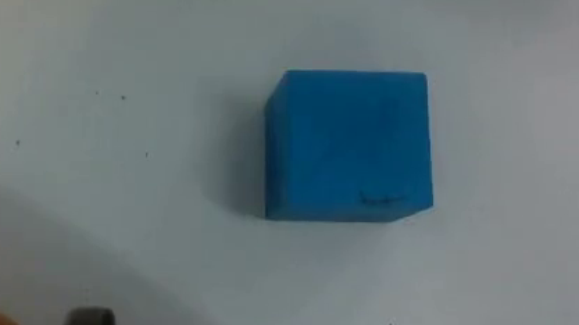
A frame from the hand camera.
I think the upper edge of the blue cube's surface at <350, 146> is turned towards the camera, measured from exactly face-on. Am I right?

no

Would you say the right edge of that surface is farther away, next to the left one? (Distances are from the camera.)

yes

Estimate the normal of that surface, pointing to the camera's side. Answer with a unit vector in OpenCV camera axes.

x=0.16, y=-0.20, z=-0.97

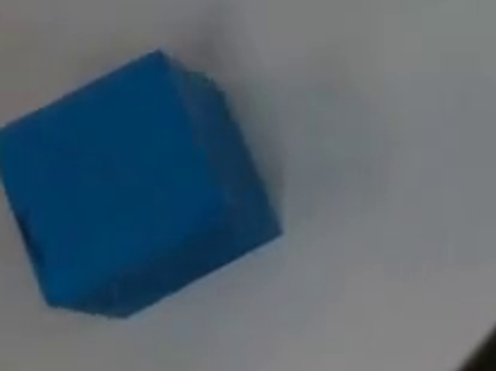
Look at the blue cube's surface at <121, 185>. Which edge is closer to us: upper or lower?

lower

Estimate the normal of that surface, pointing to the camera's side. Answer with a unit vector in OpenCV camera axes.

x=-0.30, y=-0.18, z=-0.94

